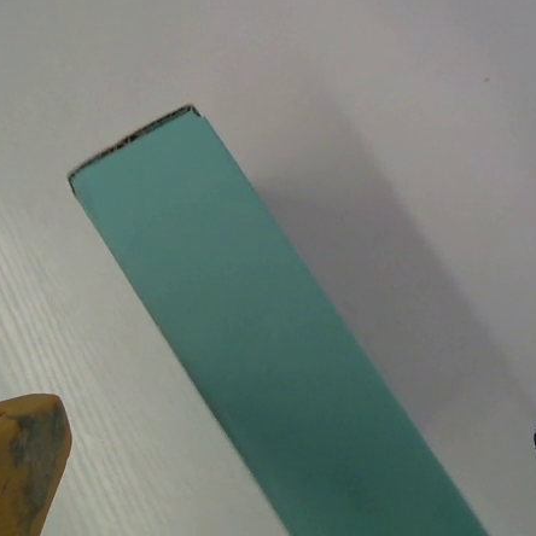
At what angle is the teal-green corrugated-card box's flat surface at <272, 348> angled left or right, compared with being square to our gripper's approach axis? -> 5 degrees right
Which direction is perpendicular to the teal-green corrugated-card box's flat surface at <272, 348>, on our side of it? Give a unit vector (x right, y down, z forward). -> x=0.00, y=-0.09, z=-1.00
